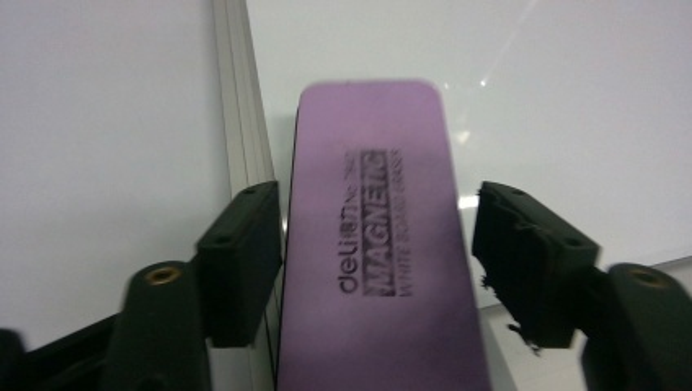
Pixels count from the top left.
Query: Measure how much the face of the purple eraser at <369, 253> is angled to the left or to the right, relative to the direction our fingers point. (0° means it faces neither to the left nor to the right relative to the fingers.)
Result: 1° to the right
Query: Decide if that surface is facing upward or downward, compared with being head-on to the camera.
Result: upward
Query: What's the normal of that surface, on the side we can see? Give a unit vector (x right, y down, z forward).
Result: (0.01, -0.44, -0.90)
